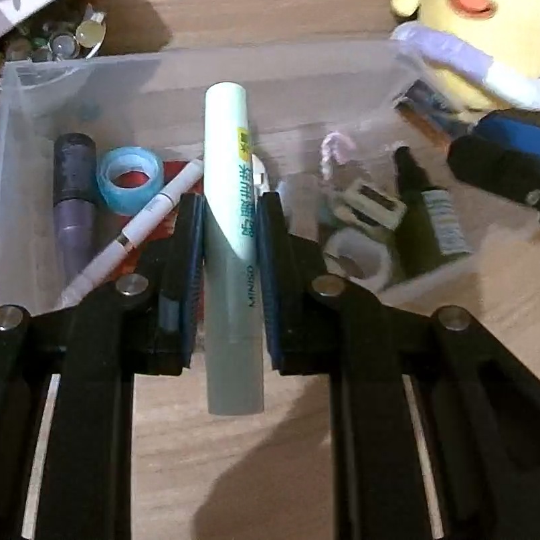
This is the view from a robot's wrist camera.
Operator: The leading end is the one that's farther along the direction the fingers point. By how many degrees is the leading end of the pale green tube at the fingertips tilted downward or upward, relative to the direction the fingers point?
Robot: Up by 42°.
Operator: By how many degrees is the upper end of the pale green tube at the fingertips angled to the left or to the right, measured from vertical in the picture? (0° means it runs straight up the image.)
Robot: Left by 1°.
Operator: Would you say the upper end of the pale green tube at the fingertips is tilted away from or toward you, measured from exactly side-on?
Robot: Away.
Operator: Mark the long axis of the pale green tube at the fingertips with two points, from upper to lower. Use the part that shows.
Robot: (226, 82) and (233, 415)
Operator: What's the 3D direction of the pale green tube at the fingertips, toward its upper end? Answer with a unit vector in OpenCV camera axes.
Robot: (-0.05, -0.98, 0.17)
